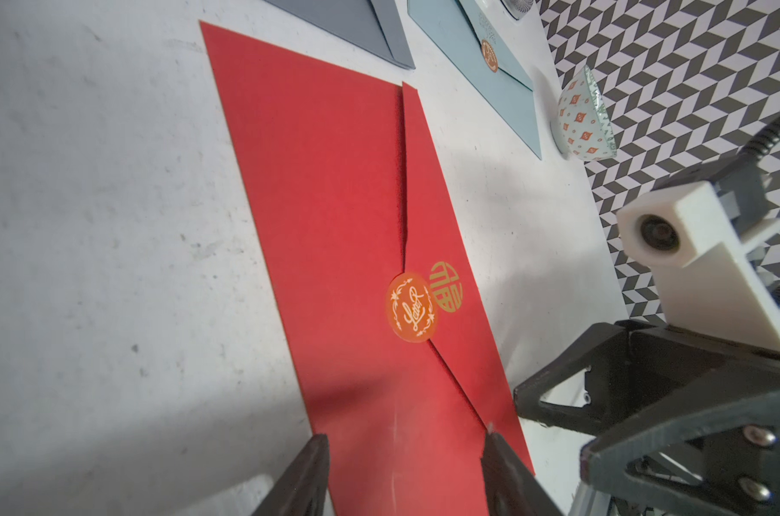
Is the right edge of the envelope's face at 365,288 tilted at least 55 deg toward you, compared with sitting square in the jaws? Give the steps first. Normal (right, down, forward): x=0.65, y=-0.26, z=-0.71
Line between the fingertips: x=1.00, y=0.00, z=-0.01
Result: Nope.
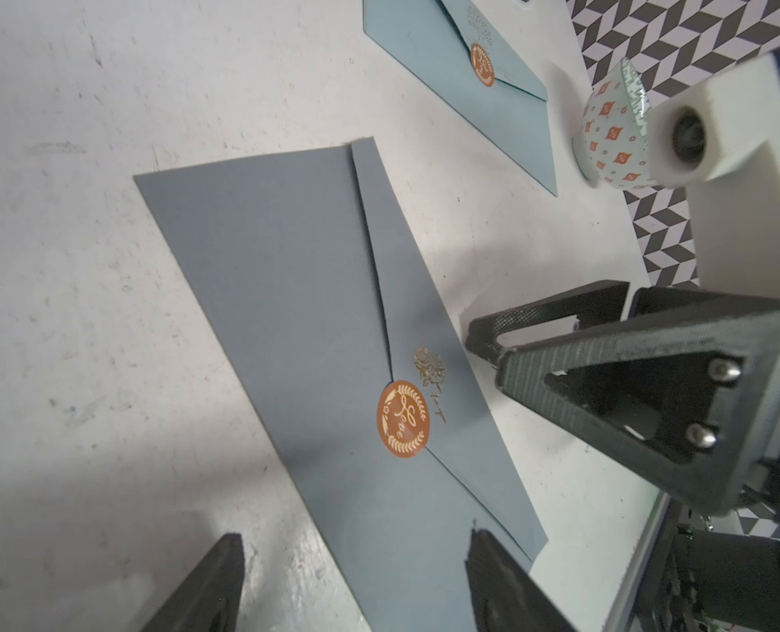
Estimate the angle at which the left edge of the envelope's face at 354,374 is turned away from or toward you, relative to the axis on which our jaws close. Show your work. Normal (right, down, forward): x=0.68, y=-0.25, z=-0.68
Line between the fingertips: x=0.99, y=0.00, z=0.14
Result: 35 deg toward.
